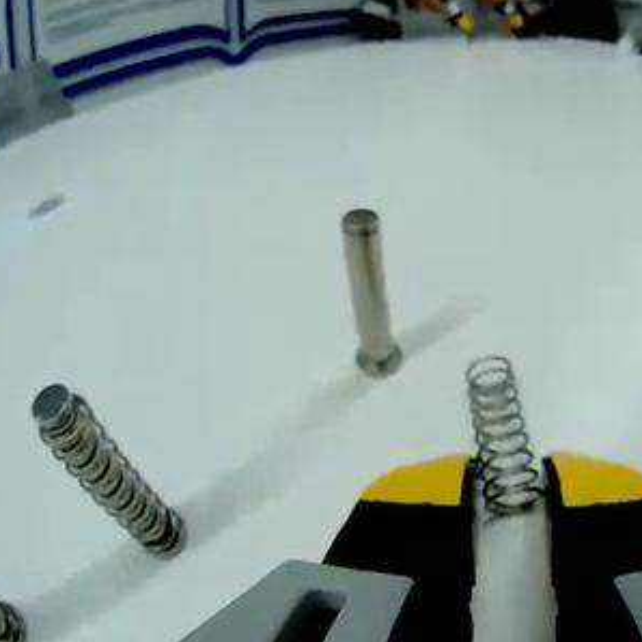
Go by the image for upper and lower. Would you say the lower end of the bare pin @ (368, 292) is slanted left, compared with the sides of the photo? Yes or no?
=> No.
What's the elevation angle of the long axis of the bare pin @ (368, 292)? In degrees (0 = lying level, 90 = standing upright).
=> 89°.
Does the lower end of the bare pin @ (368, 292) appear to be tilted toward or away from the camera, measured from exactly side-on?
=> Away.
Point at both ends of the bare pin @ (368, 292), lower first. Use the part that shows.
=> (381, 374) and (357, 209)
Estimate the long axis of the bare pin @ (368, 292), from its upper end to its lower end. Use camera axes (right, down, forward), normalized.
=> (0.18, 0.75, 0.64)
